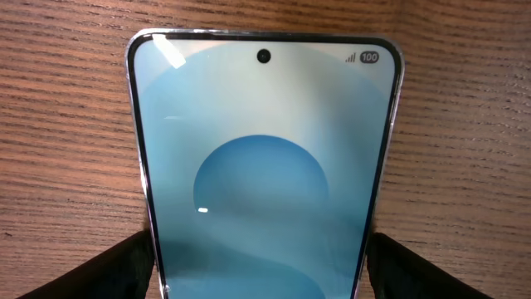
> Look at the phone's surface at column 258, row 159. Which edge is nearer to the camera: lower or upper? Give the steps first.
Normal (right, down, forward): [0.02, 0.35, -0.94]
Result: the upper edge
